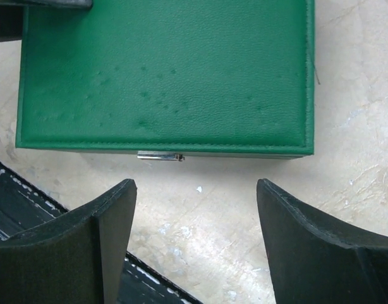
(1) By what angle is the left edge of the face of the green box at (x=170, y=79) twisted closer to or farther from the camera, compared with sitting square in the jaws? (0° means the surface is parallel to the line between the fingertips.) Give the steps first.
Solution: Normal (right, down, forward): [-0.14, -0.08, -0.99]
Line between the fingertips: [1.00, 0.00, -0.02]
Result: 7 degrees farther from the camera
